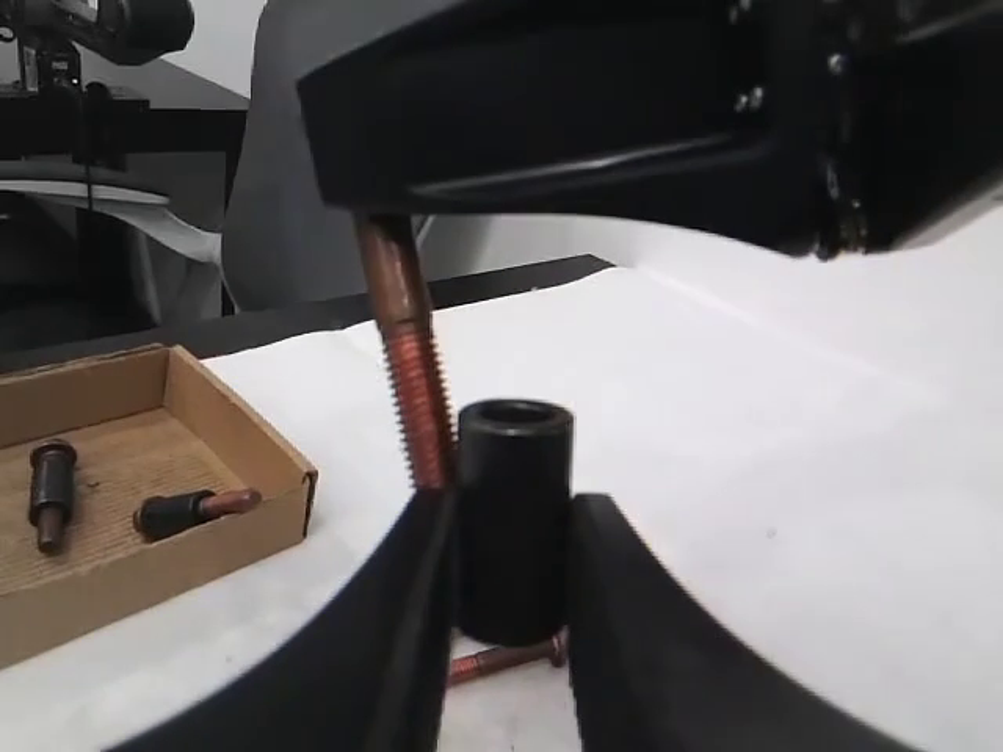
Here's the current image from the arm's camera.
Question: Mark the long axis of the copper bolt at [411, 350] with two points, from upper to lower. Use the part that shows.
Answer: [384, 210] and [438, 489]

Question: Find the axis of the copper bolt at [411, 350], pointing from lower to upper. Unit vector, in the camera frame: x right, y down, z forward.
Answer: (-0.20, -0.98, 0.07)

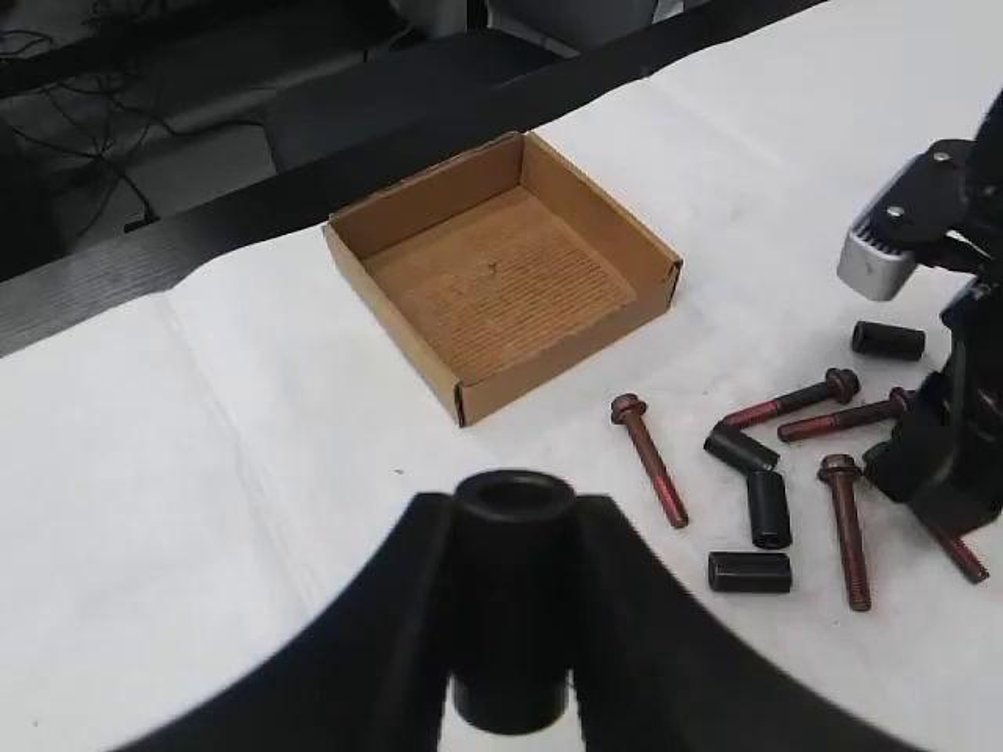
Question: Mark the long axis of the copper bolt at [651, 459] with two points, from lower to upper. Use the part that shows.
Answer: [682, 527] and [620, 395]

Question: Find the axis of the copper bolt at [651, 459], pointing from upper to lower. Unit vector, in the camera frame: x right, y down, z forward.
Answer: (0.30, 0.81, -0.50)

